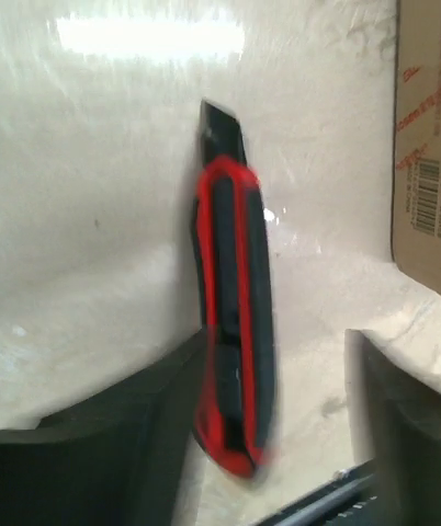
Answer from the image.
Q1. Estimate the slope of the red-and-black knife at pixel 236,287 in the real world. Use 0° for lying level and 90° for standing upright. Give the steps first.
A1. Ends: upper 217,102; lower 255,477
Axis, lower to upper (right, down, forward): (-0.10, -0.99, -0.05)
Up: (0.36, 0.32, -0.87)
Result: 18 deg

